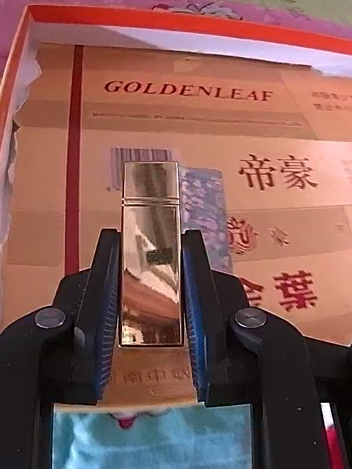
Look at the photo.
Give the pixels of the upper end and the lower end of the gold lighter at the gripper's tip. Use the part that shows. (149, 161) and (152, 347)
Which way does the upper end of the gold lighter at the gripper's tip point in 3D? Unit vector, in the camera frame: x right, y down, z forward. x=-0.04, y=-0.95, z=0.31
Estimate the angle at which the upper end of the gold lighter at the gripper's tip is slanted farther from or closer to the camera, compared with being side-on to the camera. 16 degrees farther from the camera.
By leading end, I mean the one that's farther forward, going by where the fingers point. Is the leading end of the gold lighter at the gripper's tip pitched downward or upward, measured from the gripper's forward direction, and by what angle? 43 degrees upward.
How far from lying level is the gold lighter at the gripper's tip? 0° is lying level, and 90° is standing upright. 11 degrees.
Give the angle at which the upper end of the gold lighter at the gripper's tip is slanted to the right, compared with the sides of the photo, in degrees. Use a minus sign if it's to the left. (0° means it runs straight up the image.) -1
